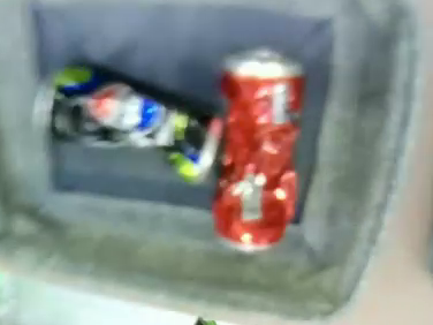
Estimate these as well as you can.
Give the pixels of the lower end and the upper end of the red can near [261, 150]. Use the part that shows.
[249, 251] and [266, 49]
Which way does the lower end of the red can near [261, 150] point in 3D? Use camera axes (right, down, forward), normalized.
[-0.05, 0.91, 0.40]
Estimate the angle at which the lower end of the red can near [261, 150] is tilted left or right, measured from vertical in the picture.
left by 5°
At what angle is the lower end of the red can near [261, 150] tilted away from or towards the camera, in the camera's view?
away by 23°
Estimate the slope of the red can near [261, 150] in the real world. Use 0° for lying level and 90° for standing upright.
2°
